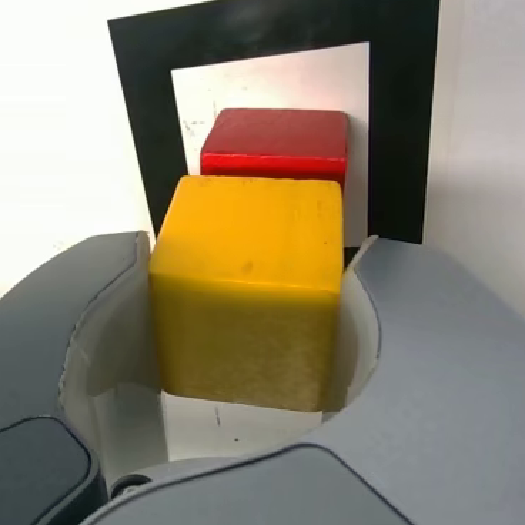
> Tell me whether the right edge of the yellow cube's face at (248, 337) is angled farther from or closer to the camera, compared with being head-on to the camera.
Closer to the camera.
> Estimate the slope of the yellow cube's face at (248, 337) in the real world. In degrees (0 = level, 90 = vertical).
1 degree.
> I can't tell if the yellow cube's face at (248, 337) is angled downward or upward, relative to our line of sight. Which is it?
Downward.
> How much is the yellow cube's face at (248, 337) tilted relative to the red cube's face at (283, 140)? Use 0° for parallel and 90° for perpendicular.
89 degrees.
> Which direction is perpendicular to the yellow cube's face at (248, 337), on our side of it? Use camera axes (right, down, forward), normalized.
x=-0.08, y=0.55, z=-0.83
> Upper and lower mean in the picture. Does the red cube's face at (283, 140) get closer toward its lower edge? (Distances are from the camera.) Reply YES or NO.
YES
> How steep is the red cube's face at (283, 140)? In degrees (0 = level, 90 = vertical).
90 degrees.
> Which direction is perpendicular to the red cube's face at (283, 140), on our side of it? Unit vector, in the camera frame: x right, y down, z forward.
x=0.05, y=-0.84, z=-0.53
